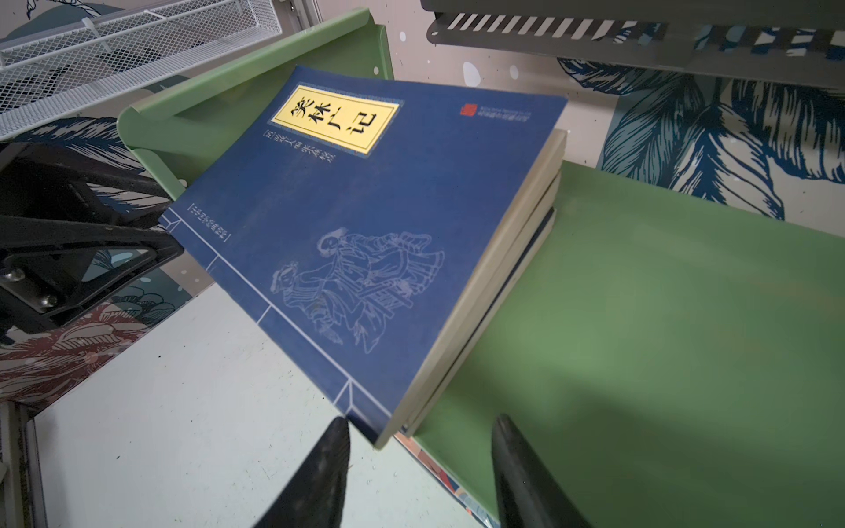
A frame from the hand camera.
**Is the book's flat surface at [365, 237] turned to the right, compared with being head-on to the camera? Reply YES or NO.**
NO

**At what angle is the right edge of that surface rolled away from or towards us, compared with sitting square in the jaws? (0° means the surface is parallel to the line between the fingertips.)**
19 degrees towards

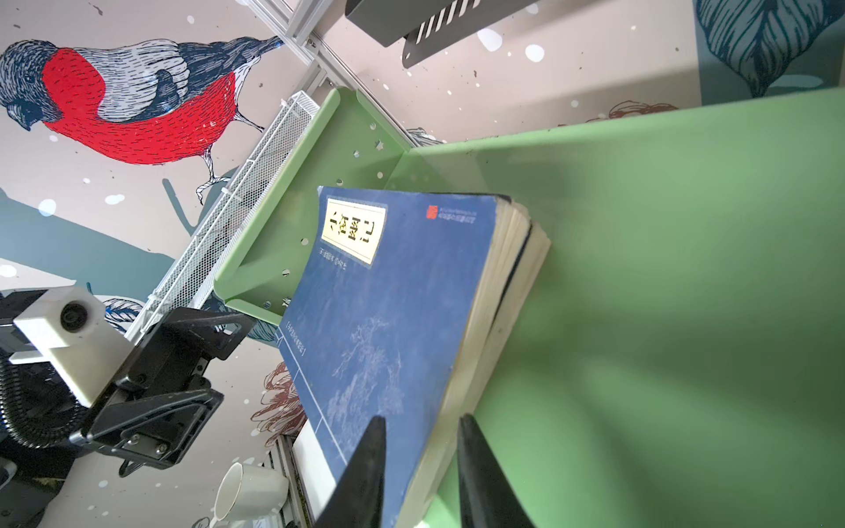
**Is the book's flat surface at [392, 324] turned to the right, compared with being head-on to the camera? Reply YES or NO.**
NO

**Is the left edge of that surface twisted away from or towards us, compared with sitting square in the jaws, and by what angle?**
46 degrees away

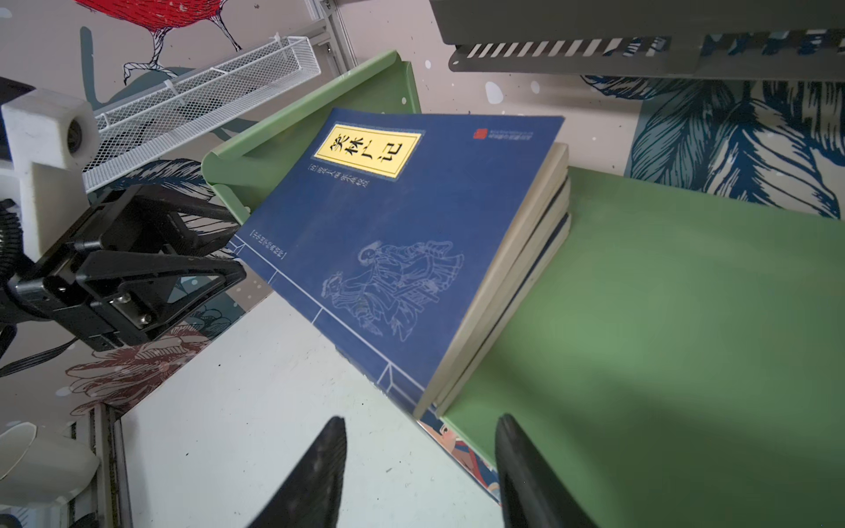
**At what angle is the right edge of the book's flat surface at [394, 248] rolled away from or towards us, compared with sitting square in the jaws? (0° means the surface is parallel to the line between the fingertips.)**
26 degrees towards

